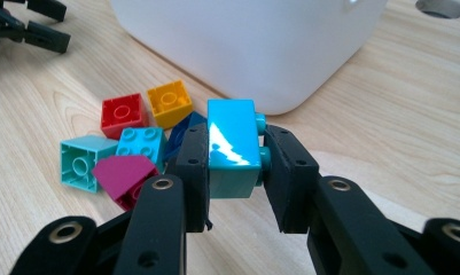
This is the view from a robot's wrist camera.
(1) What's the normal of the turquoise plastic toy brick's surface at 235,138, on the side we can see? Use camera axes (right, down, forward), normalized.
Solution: x=0.00, y=-0.59, z=-0.81
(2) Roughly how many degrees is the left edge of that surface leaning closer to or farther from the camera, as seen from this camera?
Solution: closer to the camera by 2°
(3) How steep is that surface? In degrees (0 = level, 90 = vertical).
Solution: 2°
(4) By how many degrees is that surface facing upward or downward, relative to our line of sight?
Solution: upward by 36°
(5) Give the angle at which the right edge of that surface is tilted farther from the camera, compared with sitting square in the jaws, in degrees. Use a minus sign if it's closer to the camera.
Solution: -3
